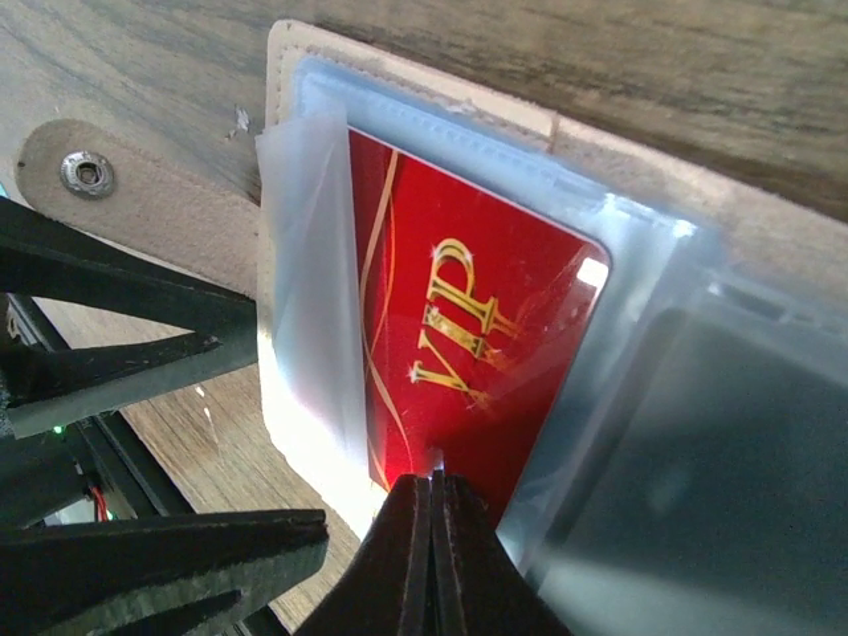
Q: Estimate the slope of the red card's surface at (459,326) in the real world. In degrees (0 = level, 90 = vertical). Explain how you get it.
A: Normal (right, down, forward): [-0.65, 0.33, -0.68]
Up: [-0.67, 0.32, -0.68]
Result: 1°.
